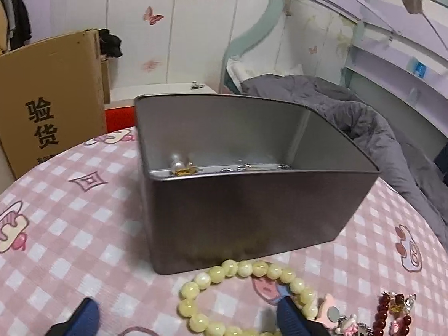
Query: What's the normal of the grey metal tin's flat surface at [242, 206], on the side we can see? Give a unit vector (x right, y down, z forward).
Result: x=0.33, y=0.58, z=-0.74
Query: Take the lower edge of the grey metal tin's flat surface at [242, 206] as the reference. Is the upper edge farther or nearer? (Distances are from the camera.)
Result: nearer
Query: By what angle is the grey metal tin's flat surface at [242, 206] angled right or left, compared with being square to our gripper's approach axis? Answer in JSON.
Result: {"direction": "right", "degrees": 16}
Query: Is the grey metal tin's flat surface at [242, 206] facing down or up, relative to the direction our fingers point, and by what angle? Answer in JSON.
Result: {"direction": "down", "degrees": 37}
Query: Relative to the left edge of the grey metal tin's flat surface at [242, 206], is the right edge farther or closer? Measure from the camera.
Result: farther
